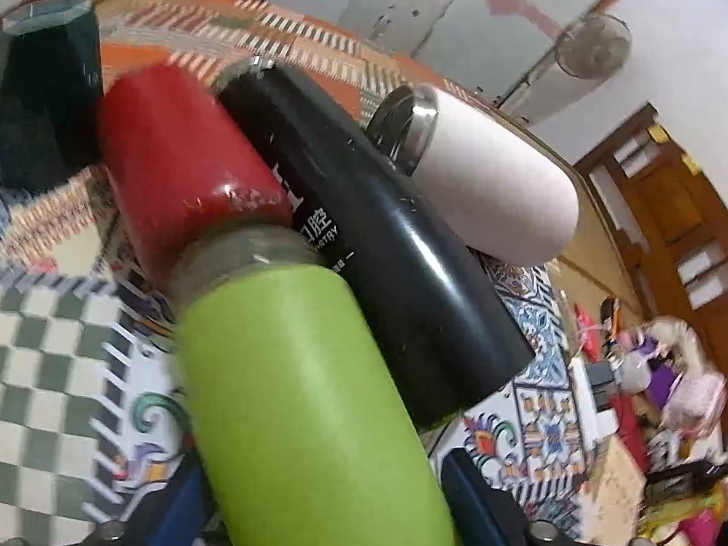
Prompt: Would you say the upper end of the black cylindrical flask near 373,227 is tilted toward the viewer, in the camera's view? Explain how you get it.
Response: Ends: upper 249,65; lower 479,403
Axis, lower to upper (right, down, forward): [-0.50, -0.82, 0.28]
Result: No

